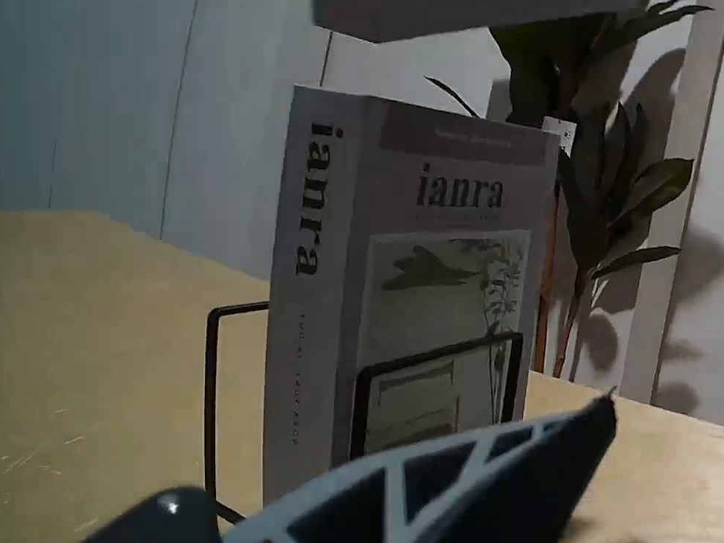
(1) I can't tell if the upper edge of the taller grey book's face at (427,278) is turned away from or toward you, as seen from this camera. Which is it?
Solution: Toward
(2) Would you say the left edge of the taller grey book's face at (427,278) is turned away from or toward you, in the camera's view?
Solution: Toward
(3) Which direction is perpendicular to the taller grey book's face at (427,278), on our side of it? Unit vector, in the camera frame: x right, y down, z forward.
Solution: (0.69, 0.19, -0.70)
